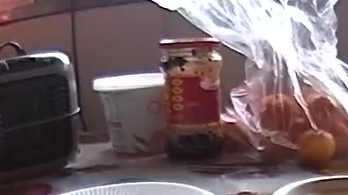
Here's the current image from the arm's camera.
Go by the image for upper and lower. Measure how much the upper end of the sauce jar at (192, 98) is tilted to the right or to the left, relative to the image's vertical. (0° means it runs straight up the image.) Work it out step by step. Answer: Ends: upper (189, 38); lower (195, 158)
Result: 2 degrees to the left
